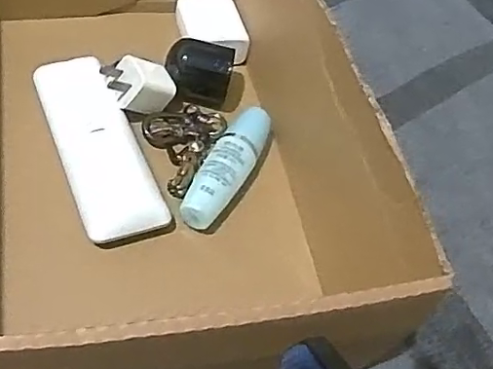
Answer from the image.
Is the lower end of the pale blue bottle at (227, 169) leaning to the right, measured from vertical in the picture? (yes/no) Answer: No
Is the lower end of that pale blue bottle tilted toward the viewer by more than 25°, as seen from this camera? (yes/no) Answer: Yes
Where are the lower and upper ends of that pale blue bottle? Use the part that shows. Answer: (188, 227) and (265, 110)
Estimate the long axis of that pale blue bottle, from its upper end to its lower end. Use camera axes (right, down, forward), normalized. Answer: (-0.45, 0.70, -0.55)
